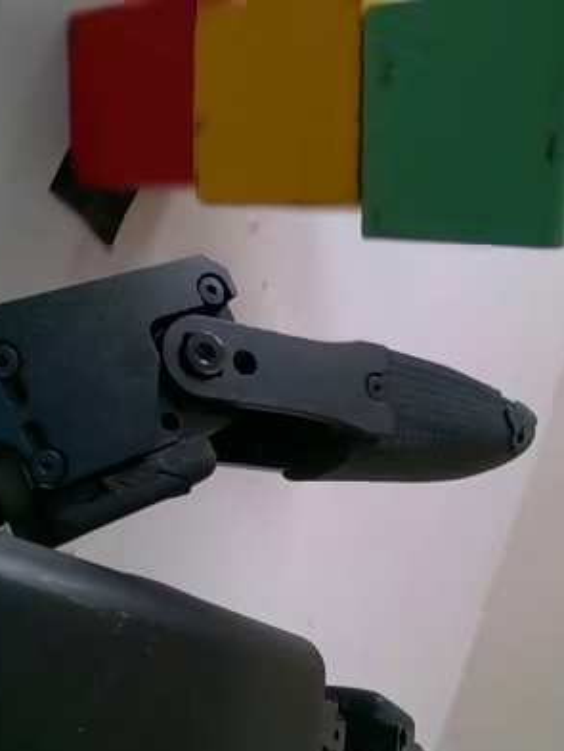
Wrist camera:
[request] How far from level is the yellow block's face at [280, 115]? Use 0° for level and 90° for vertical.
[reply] 90°
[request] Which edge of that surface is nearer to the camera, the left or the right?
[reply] right
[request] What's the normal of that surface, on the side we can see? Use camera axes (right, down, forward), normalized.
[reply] x=-0.54, y=0.22, z=-0.81
